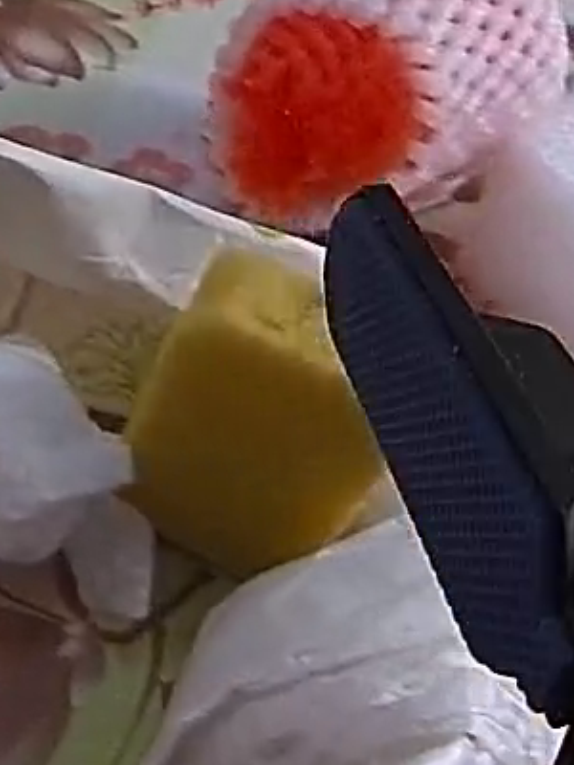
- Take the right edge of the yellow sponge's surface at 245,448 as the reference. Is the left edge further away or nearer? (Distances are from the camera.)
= Further away.
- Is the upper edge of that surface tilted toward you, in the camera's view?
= Yep.
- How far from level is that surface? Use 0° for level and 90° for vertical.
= 76 deg.
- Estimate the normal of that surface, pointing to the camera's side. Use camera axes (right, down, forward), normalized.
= (-0.25, 0.61, -0.75)
